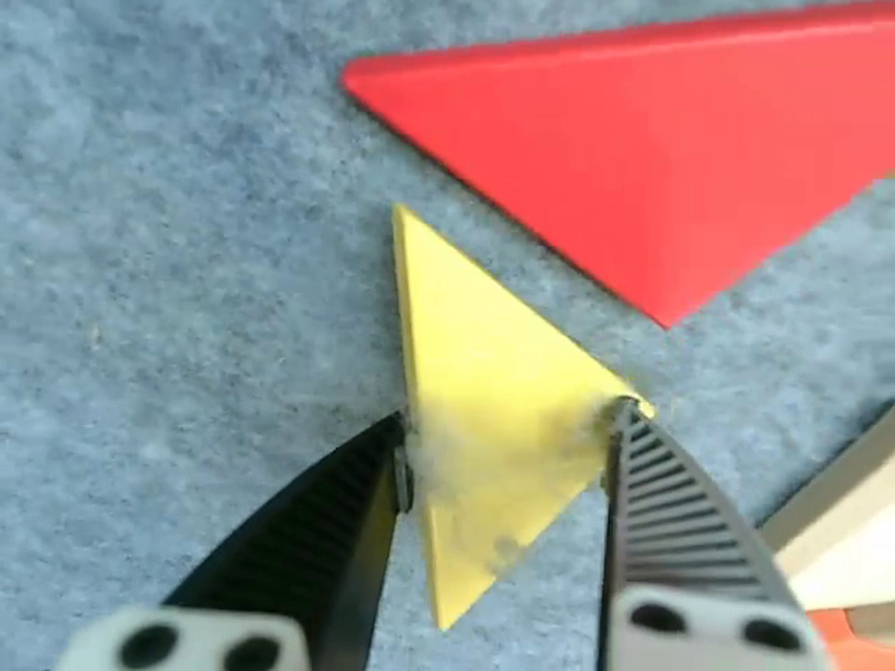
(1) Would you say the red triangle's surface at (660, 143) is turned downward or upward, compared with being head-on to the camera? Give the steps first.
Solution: Normal (right, down, forward): [-0.13, 0.63, -0.77]
Result: Down.
